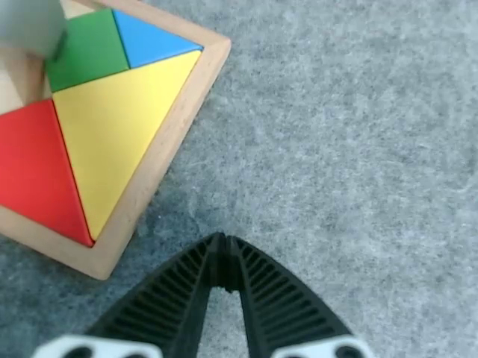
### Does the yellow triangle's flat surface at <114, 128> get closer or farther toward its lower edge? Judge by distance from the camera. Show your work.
Normal (right, down, forward): [0.04, -0.23, -0.97]
Result: Closer

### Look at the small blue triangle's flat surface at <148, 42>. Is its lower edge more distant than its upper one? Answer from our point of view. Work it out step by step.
Normal (right, down, forward): [0.03, -0.27, -0.96]
Result: Nope

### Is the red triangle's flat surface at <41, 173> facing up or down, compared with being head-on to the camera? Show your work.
Normal (right, down, forward): [0.01, -0.24, -0.97]
Result: Up

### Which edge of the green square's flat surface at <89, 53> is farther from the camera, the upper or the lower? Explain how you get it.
Normal (right, down, forward): [0.02, -0.25, -0.97]
Result: The upper edge

